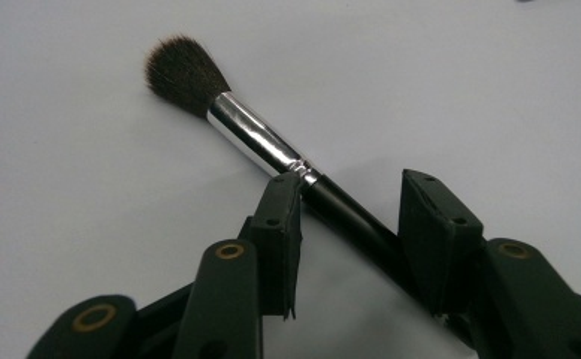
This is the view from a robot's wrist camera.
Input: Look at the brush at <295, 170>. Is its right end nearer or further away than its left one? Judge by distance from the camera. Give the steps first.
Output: Ends: right <426, 286>; left <155, 47>
Axis, left to right (right, down, forward): x=0.73, y=0.65, z=-0.22
Result: nearer
